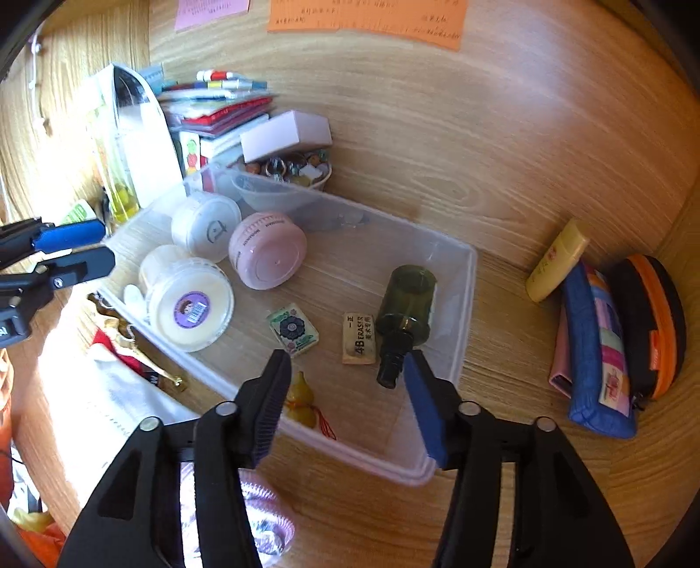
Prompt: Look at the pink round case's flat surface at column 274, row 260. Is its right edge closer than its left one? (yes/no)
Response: no

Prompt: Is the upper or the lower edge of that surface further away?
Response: lower

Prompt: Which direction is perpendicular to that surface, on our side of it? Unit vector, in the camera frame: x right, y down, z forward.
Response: [0.68, 0.60, -0.43]

